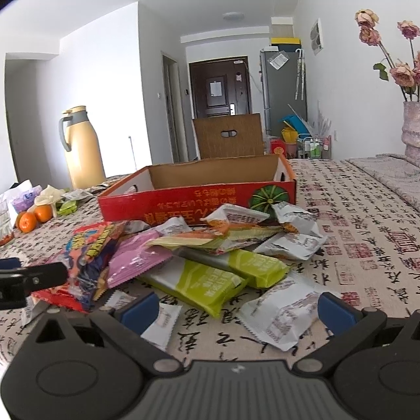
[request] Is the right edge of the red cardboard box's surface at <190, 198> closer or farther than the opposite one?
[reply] closer
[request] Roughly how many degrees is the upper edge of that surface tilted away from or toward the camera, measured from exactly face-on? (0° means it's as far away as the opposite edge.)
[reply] 23 degrees toward
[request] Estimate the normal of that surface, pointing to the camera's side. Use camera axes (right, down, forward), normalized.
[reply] x=-0.16, y=0.42, z=-0.89
